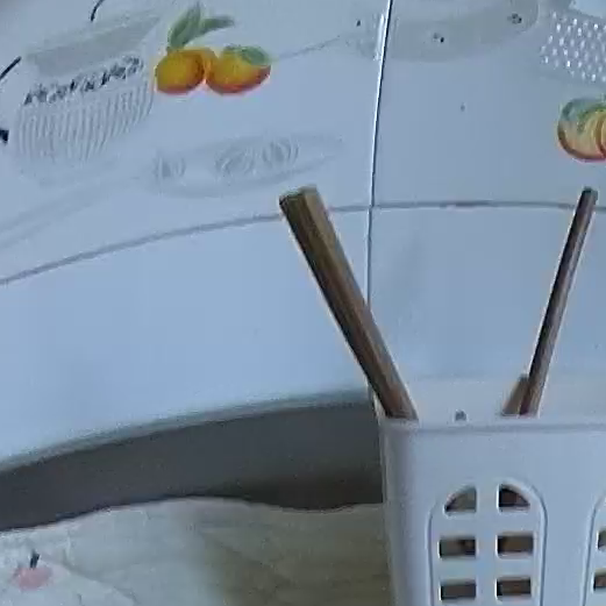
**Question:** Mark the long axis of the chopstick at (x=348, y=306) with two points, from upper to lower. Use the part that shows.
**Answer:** (x=294, y=189) and (x=405, y=423)

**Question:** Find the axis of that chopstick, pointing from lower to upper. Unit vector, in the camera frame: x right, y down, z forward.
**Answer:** x=-0.45, y=-0.83, z=-0.32

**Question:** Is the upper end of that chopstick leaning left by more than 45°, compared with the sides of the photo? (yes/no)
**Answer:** no

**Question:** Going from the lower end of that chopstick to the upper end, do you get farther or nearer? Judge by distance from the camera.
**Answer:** nearer

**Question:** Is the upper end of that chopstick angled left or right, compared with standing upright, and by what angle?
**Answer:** left by 22°

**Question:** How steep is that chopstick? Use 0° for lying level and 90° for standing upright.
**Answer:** 64°

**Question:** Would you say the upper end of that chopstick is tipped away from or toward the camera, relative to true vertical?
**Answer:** toward the camera

